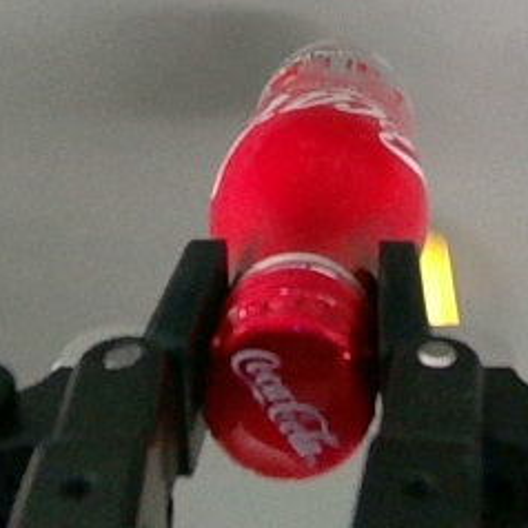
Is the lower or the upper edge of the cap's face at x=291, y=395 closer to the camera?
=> upper
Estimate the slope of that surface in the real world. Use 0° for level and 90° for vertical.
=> 9 degrees
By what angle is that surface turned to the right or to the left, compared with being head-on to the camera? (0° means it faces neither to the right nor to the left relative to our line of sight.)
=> left by 5 degrees
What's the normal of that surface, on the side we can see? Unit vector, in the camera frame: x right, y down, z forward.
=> [-0.11, 0.39, -0.92]
